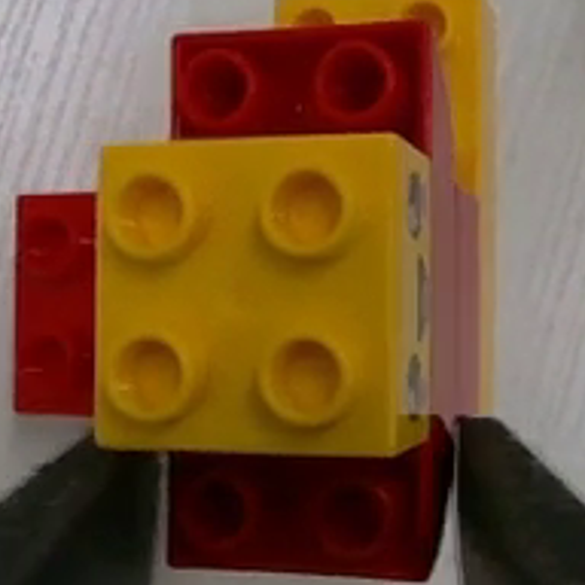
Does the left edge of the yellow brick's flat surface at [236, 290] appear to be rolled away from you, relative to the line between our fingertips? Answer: yes
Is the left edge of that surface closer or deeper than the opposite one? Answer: deeper
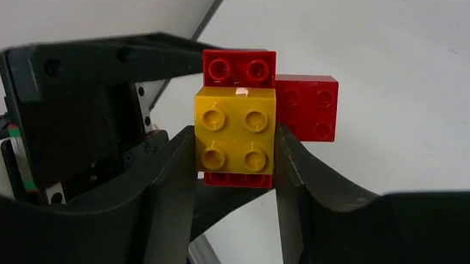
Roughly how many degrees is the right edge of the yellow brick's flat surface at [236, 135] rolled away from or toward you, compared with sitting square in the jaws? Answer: toward by 3°
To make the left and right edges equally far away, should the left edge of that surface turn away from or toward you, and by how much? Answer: turn it toward me by 5°
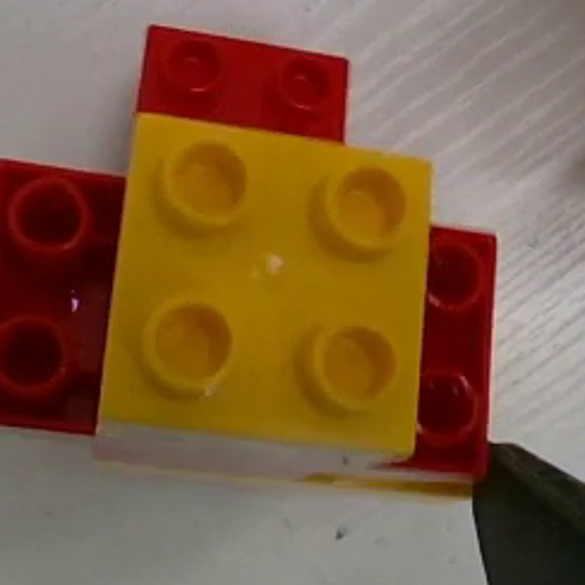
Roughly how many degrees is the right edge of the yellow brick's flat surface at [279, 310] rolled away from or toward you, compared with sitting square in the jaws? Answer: away by 7°
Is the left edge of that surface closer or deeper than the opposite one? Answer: closer
